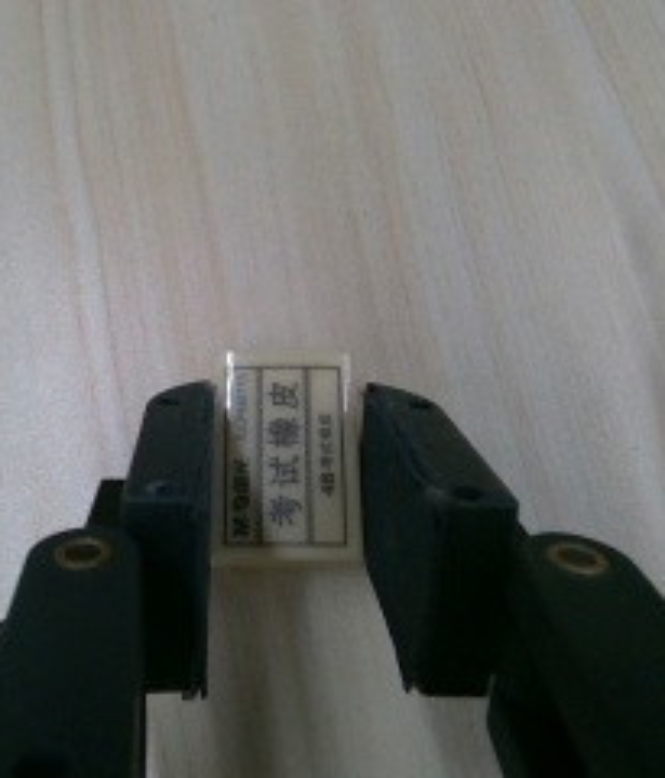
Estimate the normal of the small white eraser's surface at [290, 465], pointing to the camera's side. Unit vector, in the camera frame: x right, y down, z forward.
(0.17, -0.22, -0.96)
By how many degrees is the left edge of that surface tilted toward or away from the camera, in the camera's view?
Toward the camera by 7°
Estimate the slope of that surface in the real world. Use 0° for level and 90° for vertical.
7°
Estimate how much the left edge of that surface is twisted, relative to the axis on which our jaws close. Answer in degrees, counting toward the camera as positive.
0
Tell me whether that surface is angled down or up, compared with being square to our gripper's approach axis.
Up
